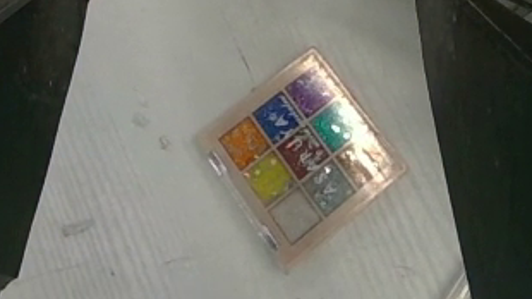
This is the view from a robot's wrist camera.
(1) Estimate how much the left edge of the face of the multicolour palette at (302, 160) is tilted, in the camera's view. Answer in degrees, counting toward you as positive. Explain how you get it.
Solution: Normal (right, down, forward): (0.02, -0.03, -1.00)
Result: 4
